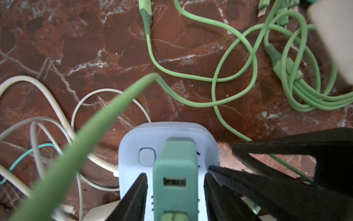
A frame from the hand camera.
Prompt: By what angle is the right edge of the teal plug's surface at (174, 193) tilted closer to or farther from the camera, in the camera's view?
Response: 5 degrees closer

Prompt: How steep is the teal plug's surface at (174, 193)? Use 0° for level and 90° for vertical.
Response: 5 degrees

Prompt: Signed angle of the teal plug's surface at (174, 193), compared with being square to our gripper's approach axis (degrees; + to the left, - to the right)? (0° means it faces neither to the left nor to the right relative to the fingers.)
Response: 5

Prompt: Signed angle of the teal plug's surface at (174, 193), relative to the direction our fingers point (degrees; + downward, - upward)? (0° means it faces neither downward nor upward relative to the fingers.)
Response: -25

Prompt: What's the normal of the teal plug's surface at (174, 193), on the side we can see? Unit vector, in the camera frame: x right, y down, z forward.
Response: x=-0.06, y=0.03, z=-1.00

